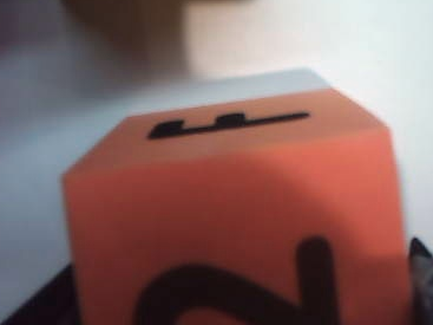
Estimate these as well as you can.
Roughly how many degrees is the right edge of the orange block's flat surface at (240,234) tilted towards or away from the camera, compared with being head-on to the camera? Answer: 0°
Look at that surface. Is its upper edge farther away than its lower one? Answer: No
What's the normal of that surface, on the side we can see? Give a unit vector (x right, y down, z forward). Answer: [-0.05, 0.20, -0.98]
